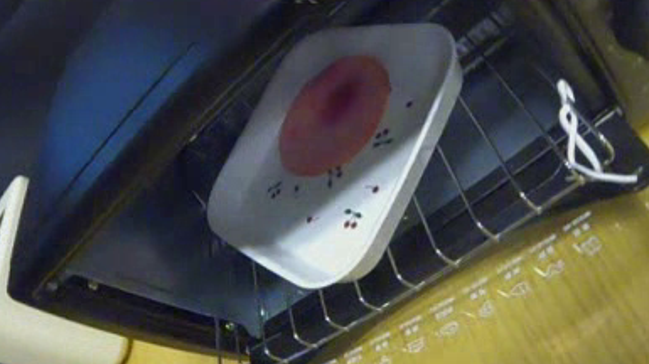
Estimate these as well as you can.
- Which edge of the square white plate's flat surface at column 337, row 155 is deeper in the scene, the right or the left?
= left
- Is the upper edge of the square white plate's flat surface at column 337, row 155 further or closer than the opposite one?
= further
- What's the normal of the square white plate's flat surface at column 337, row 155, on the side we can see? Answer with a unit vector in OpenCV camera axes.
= x=-0.63, y=-0.40, z=-0.66
